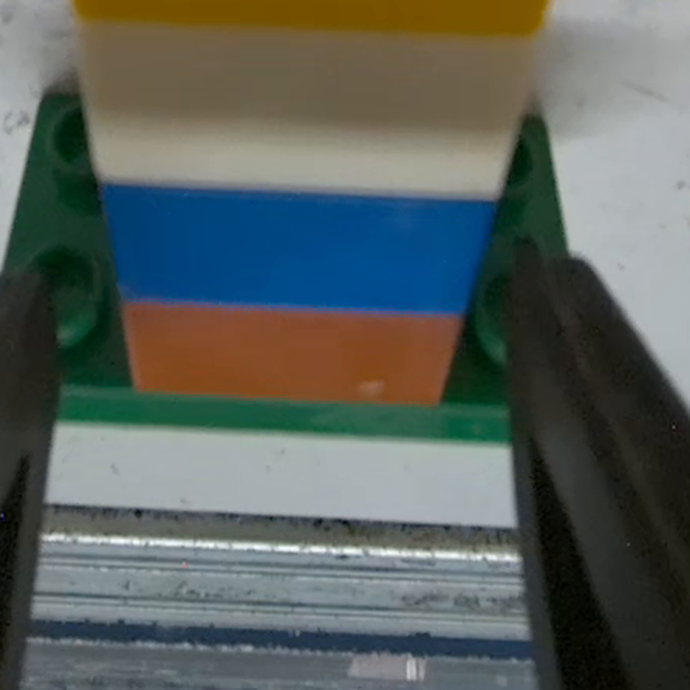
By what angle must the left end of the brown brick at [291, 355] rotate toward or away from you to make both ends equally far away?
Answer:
turn it away from me by 6°
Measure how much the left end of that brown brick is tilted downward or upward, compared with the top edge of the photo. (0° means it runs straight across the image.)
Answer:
up by 3°
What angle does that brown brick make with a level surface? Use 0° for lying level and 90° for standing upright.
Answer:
0°
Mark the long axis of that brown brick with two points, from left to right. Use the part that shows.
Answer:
[121, 347] and [463, 363]
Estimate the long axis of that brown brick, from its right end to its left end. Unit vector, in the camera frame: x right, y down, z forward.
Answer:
x=-0.99, y=-0.02, z=-0.14
